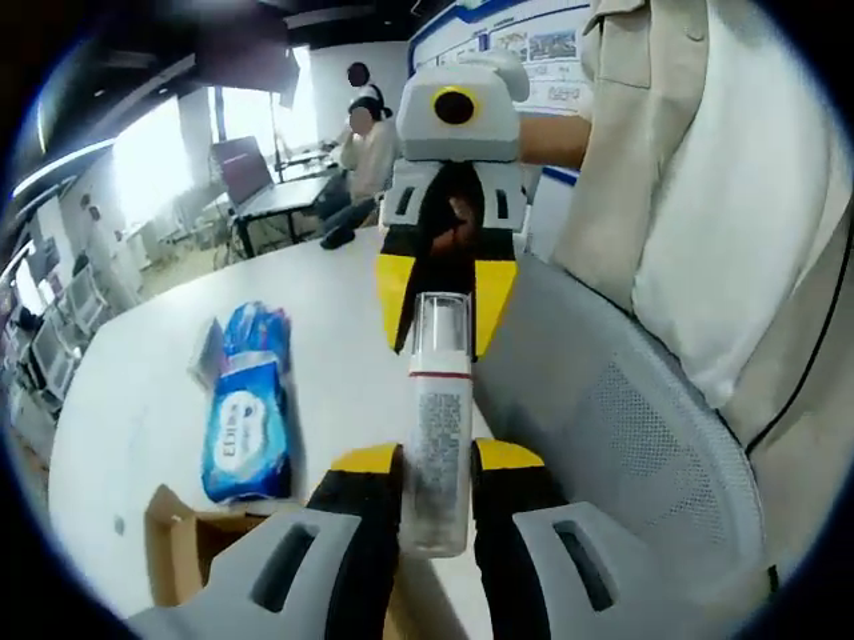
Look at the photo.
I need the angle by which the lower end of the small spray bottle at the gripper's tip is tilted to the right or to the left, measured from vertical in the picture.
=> to the left by 3 deg
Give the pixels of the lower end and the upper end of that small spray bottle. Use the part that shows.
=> (432, 556) and (445, 293)
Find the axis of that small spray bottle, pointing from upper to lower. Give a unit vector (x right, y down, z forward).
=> [-0.07, 0.88, -0.46]
